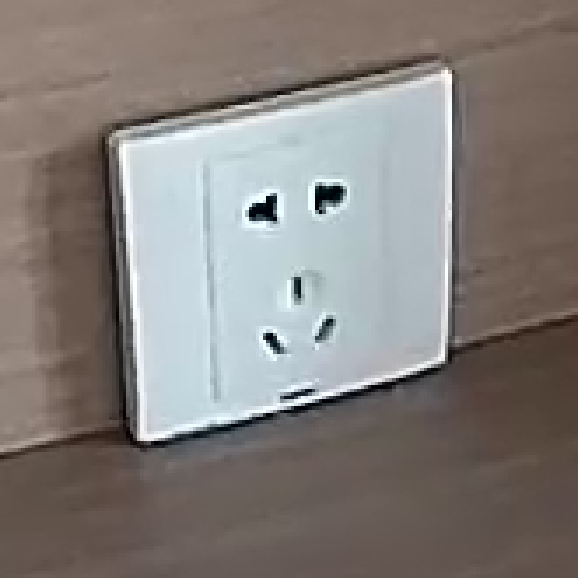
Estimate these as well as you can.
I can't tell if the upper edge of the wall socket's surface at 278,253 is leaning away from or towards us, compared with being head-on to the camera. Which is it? Towards us
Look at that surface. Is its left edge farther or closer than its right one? Closer
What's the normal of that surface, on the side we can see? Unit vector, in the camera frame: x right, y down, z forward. (0.37, 0.48, -0.80)
